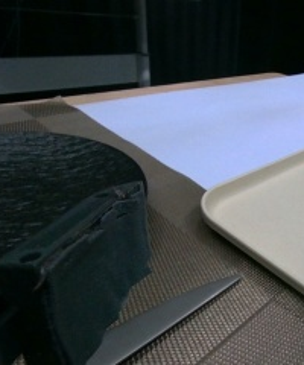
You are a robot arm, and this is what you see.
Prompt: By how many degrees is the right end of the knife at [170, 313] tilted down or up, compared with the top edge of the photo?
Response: up by 30°

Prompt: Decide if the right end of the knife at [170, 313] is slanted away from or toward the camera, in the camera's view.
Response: away

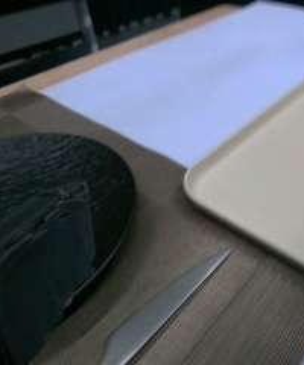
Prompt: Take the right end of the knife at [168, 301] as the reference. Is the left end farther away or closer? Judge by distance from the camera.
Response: closer

